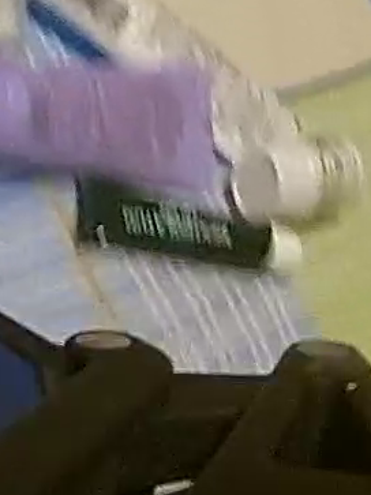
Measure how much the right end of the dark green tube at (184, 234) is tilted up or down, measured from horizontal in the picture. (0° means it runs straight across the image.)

13 deg down

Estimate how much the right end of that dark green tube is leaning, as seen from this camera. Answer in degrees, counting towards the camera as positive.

-18

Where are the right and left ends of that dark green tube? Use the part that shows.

(299, 260) and (69, 207)

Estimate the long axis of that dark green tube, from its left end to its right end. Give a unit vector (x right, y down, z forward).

[0.93, 0.22, 0.30]

